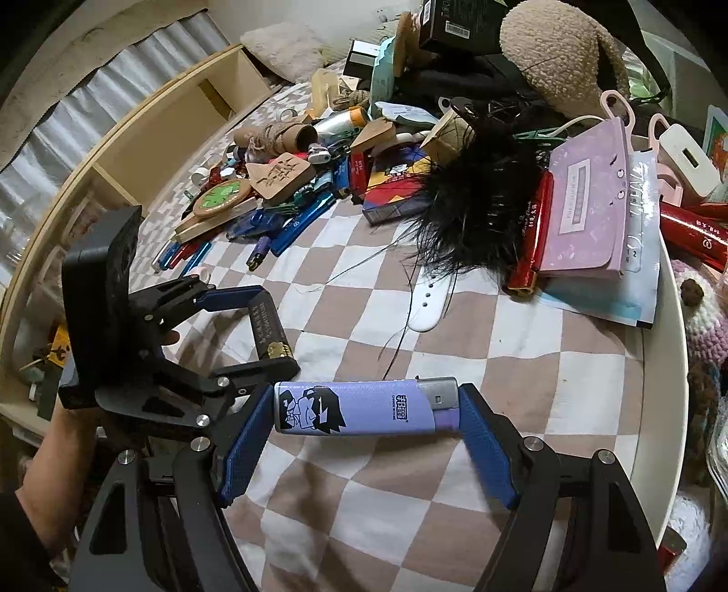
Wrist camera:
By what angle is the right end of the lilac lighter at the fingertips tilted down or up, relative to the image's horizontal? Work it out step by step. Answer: Ends: right 460,404; left 273,408
Result: 1° up
